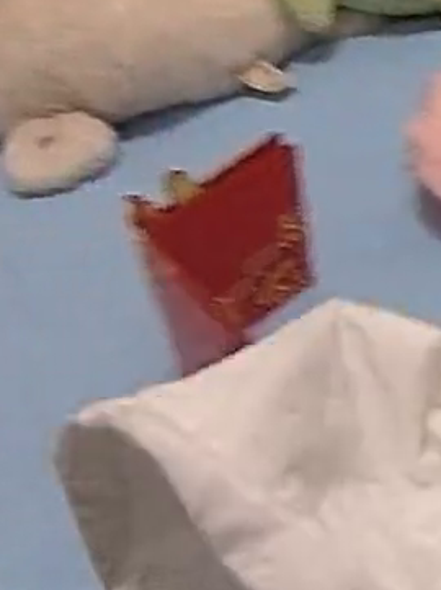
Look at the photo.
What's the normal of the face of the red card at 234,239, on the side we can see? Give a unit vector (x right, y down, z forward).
x=0.60, y=0.44, z=-0.66
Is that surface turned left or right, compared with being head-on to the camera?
right
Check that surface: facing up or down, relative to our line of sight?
down
